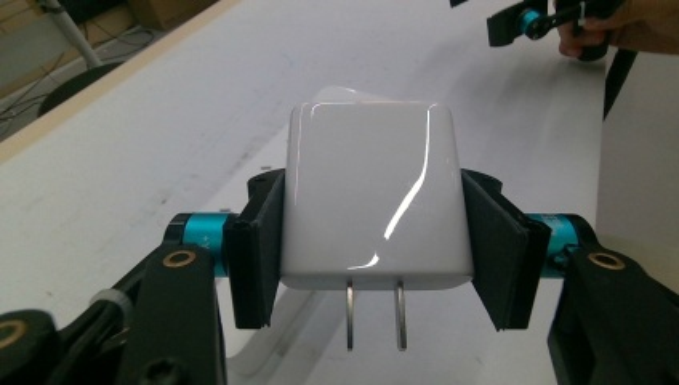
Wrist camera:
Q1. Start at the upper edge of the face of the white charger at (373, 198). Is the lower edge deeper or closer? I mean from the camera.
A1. closer

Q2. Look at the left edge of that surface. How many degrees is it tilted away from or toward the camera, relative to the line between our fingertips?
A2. 1° away

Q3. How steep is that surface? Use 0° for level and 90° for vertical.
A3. 20°

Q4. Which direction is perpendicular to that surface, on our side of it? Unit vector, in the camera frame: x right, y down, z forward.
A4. (-0.02, -0.38, -0.92)

